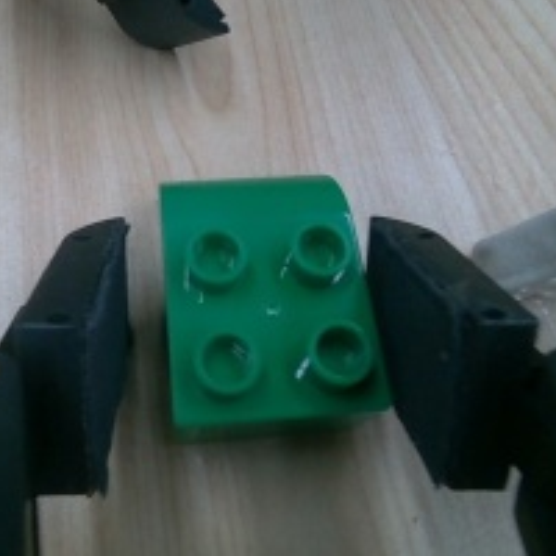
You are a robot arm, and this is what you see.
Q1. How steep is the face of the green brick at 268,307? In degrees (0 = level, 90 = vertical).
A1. 1°.

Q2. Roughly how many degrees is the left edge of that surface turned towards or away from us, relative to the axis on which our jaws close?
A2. Towards by 3°.

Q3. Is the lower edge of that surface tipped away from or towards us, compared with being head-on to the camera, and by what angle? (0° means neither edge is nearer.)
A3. Towards by 20°.

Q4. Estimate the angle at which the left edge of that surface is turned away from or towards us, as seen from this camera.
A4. Towards by 10°.

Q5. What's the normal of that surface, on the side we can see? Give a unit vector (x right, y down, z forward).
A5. (0.17, -0.39, -0.91)

